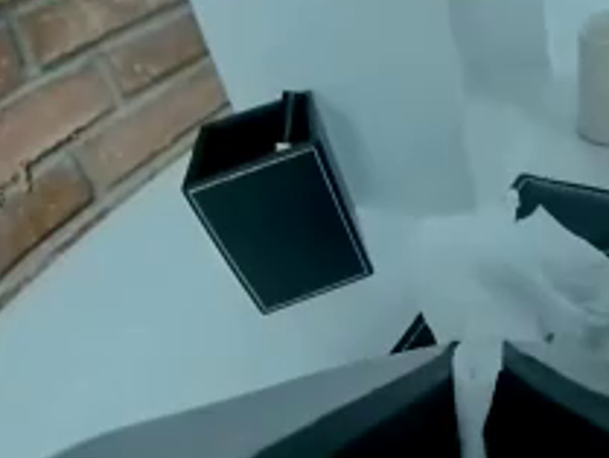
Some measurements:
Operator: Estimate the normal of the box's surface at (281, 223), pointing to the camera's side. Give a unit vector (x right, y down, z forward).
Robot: [0.08, 0.57, -0.82]
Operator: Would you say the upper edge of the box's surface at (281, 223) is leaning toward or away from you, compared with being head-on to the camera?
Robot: Toward
